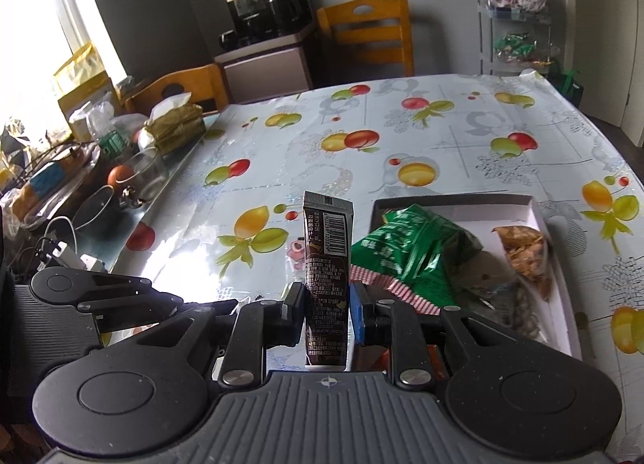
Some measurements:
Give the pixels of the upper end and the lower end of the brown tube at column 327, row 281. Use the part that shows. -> column 327, row 191 and column 327, row 371
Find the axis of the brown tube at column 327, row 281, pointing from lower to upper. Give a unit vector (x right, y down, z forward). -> [0.00, -1.00, 0.06]
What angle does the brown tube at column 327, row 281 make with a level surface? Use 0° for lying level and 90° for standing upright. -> 37 degrees
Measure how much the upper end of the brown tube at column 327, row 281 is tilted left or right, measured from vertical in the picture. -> 0 degrees
